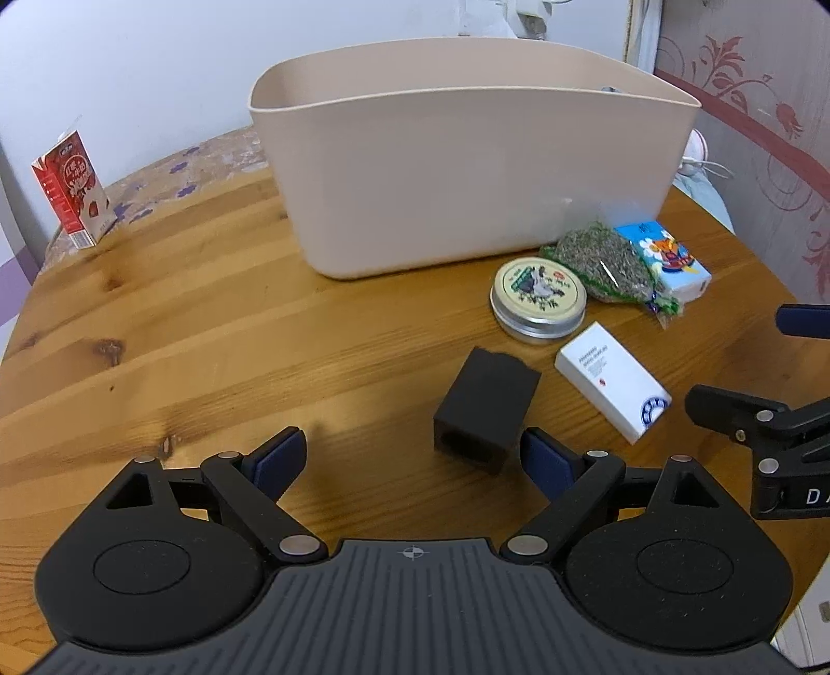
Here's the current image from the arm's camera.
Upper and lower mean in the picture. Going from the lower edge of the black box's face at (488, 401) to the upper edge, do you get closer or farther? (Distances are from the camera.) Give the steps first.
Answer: Normal (right, down, forward): [-0.04, -0.71, -0.71]
Result: farther
